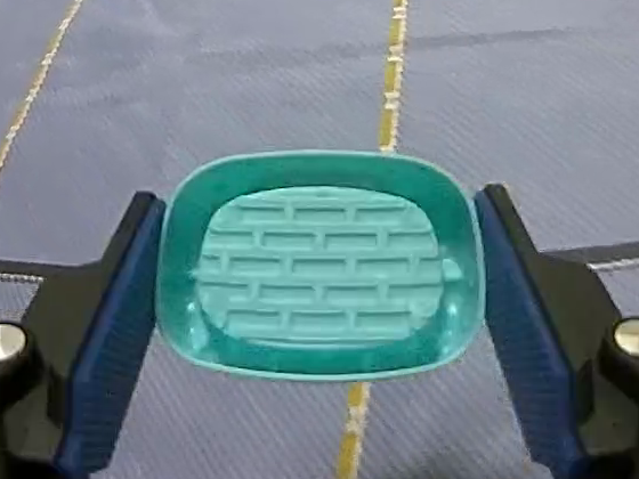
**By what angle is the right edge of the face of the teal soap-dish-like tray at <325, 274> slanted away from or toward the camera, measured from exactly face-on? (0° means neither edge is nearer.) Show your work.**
Normal (right, down, forward): (-0.01, -0.35, -0.94)
Result: 0°.

